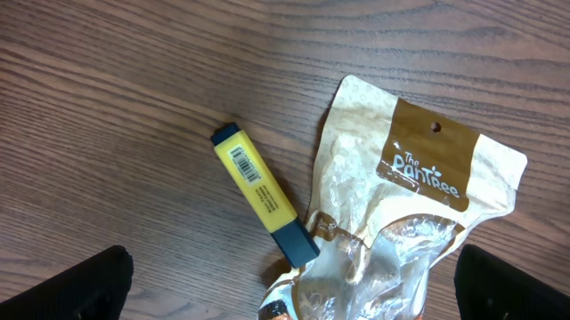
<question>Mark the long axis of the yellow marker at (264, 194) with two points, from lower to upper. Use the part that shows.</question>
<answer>(307, 263) and (222, 128)</answer>
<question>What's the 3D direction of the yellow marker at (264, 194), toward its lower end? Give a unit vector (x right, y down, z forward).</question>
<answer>[0.52, 0.85, 0.09]</answer>
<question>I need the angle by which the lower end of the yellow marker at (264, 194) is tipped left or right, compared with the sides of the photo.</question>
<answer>Right by 32°.</answer>
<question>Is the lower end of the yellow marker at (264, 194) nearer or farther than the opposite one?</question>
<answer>Farther.</answer>
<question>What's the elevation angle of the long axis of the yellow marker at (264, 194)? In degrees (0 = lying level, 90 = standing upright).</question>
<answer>5°.</answer>
